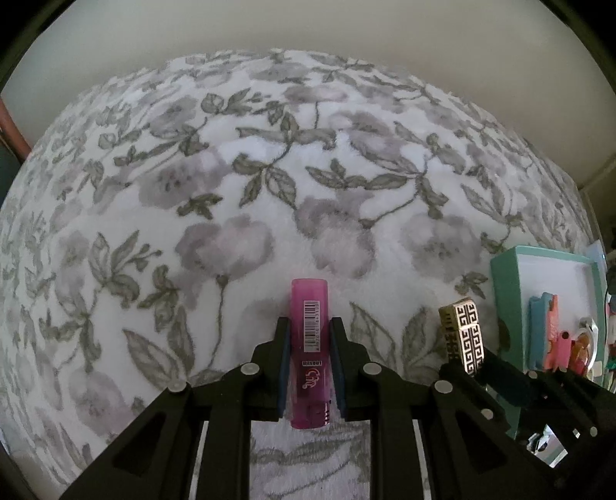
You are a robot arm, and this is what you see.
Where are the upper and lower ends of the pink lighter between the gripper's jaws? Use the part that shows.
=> (307,278) and (310,428)
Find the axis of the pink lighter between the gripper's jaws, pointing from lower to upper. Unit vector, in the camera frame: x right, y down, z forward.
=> x=-0.02, y=-0.95, z=0.31
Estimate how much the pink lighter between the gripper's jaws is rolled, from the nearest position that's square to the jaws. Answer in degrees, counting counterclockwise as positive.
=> 1
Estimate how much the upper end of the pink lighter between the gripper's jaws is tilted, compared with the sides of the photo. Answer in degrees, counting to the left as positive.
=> 1
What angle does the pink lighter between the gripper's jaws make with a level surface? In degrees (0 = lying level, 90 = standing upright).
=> 4 degrees
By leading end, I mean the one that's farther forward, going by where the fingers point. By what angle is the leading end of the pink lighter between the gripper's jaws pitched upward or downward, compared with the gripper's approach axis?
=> 60 degrees upward
